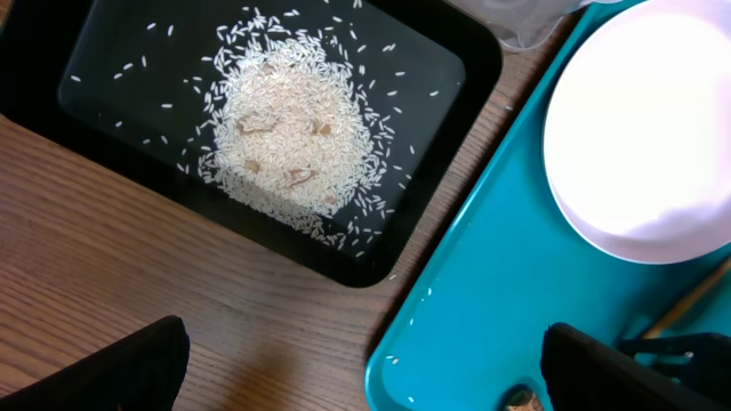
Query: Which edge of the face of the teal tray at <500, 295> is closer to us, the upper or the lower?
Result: upper
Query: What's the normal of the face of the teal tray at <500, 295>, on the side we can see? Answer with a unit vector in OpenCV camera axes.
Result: x=0.04, y=0.16, z=-0.99
